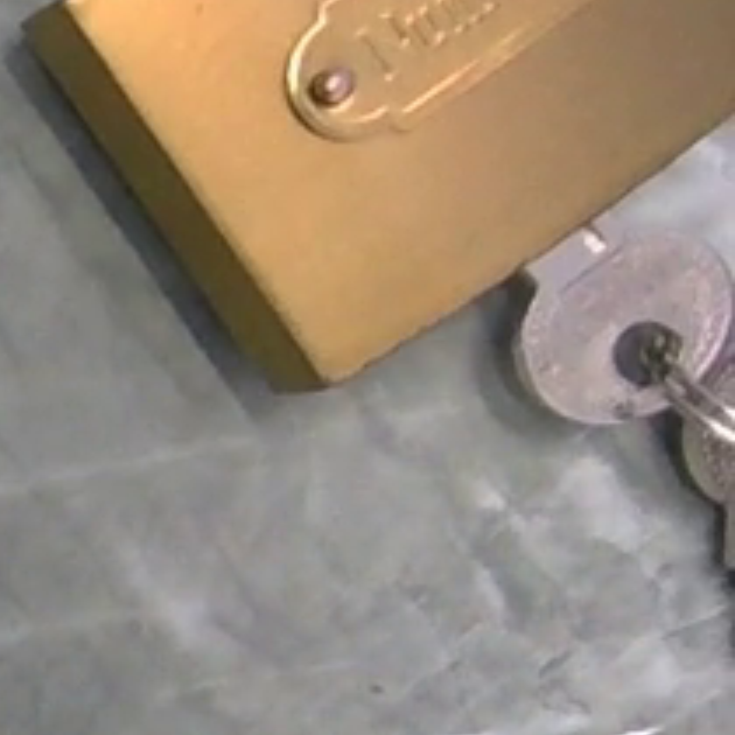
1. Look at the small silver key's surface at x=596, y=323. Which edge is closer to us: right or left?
left
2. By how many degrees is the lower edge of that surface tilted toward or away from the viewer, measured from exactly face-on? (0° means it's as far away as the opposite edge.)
away by 5°
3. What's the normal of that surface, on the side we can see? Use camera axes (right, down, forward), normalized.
(0.65, 0.07, -0.76)
